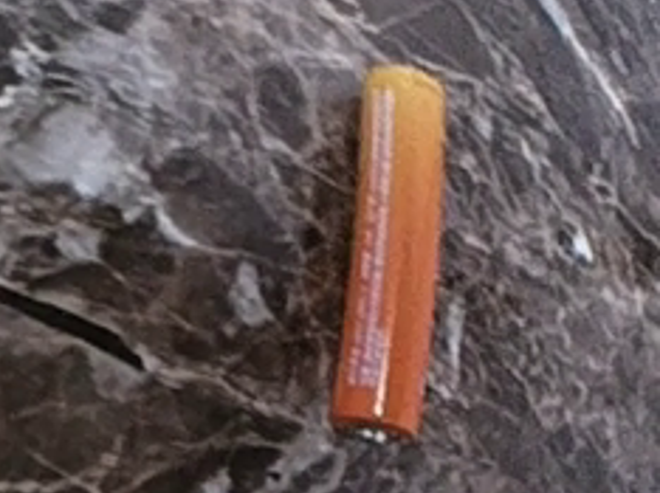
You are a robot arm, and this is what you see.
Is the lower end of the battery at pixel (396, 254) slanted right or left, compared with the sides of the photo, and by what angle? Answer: Left by 4 deg.
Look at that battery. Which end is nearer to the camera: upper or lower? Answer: Lower.
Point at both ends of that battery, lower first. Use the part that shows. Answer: (375, 438) and (403, 67)
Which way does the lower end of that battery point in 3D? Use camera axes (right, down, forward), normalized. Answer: [-0.12, 0.92, -0.37]
